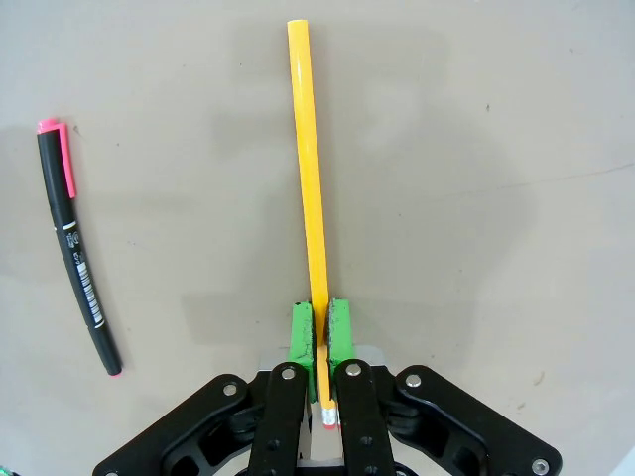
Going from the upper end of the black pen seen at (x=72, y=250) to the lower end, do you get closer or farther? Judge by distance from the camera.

Farther

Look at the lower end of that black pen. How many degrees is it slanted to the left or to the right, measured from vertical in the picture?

15 deg right

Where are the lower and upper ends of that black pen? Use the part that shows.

(x=117, y=375) and (x=48, y=119)

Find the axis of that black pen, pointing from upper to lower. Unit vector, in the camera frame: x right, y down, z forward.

(0.04, 0.93, 0.35)

